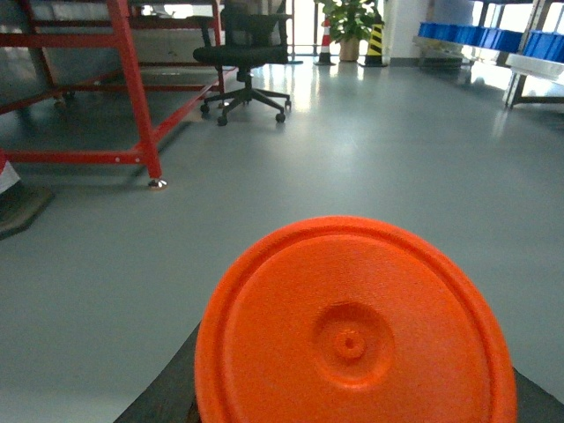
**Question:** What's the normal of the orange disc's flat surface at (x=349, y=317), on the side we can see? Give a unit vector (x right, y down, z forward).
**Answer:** [-0.04, -0.15, -0.99]

